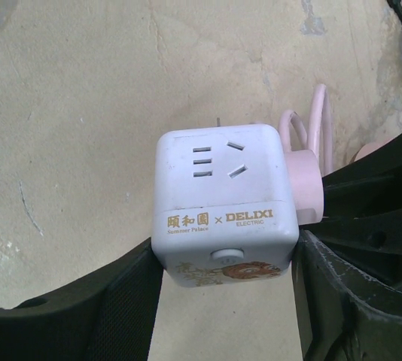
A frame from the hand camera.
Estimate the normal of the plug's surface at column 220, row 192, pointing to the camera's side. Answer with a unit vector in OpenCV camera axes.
x=-0.11, y=-0.51, z=-0.85
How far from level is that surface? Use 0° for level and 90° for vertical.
40 deg
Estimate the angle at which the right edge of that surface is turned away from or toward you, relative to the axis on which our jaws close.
0 deg
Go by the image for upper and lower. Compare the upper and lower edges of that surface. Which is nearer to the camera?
lower
